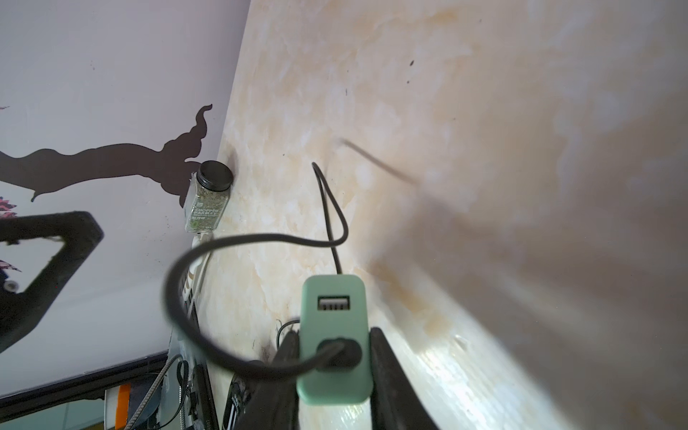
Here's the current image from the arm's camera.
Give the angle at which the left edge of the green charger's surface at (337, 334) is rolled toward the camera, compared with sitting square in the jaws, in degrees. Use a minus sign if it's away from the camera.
-1
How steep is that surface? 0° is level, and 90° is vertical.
53 deg
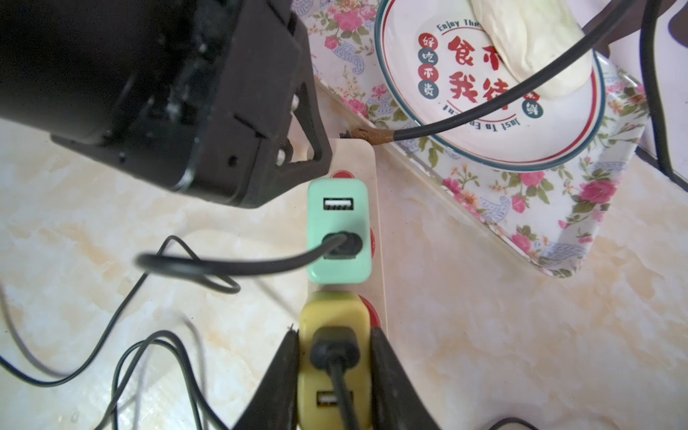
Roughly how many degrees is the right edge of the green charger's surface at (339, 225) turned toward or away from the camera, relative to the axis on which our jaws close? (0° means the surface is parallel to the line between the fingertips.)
away from the camera by 5 deg
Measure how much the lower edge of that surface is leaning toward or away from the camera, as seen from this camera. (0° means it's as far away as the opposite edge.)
toward the camera by 6 deg
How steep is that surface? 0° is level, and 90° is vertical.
5 deg
